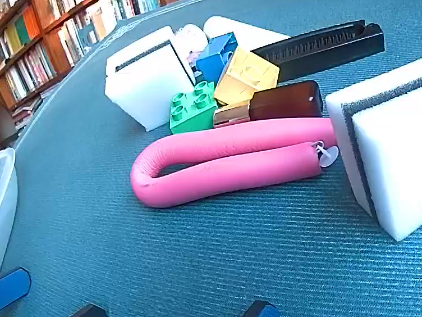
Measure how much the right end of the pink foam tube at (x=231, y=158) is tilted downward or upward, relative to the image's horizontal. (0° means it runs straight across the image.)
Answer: 10° up
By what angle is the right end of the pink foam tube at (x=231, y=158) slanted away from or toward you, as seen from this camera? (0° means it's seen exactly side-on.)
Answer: 28° toward
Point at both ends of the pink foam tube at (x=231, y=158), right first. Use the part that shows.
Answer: (x=336, y=142) and (x=129, y=179)
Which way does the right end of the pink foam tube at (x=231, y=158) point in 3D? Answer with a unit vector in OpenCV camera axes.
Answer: [0.87, -0.14, -0.48]
